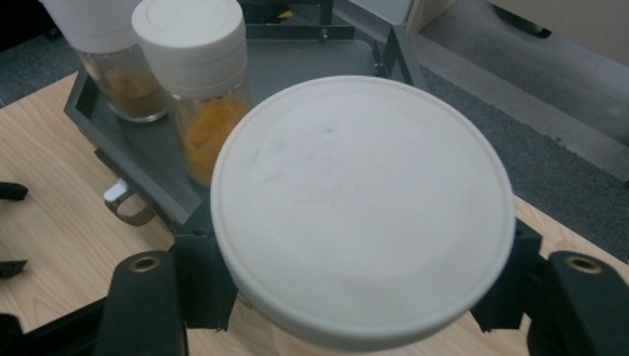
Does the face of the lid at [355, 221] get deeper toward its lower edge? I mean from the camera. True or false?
False
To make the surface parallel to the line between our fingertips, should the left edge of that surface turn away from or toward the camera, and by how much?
0°
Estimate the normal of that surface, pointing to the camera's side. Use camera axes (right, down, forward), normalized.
x=0.01, y=-0.50, z=-0.87
